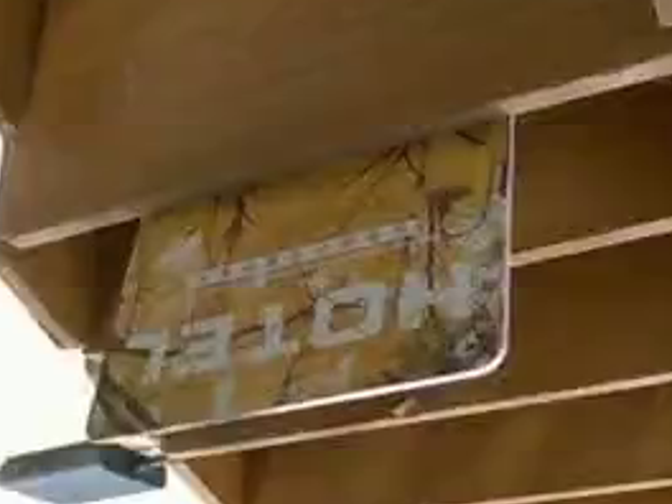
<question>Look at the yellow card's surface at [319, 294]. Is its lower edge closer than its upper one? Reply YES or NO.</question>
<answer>YES</answer>
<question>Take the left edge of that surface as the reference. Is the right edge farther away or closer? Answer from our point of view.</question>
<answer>Closer.</answer>
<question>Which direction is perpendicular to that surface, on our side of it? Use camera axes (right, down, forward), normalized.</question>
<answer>x=-0.43, y=-0.63, z=-0.64</answer>
